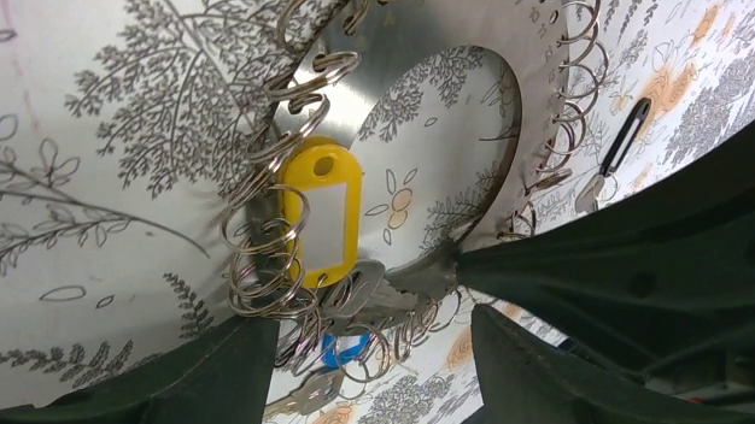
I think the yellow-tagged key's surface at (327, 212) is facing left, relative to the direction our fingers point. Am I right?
no
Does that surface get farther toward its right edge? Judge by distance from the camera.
yes
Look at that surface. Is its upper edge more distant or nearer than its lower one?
nearer
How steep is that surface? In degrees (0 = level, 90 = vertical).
7 deg
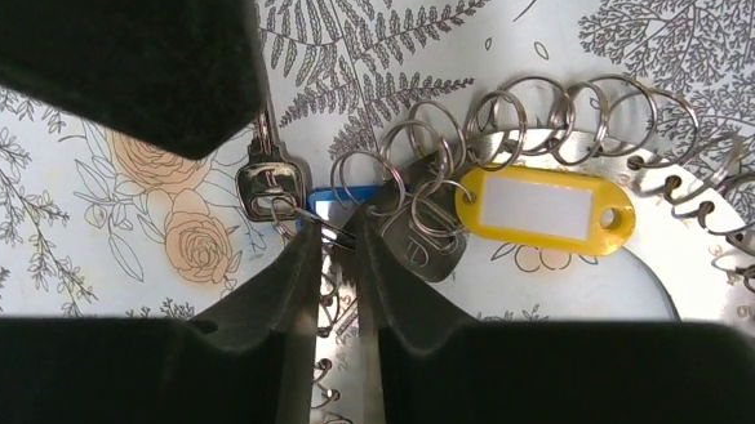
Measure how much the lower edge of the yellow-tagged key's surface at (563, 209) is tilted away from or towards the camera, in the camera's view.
2 deg away
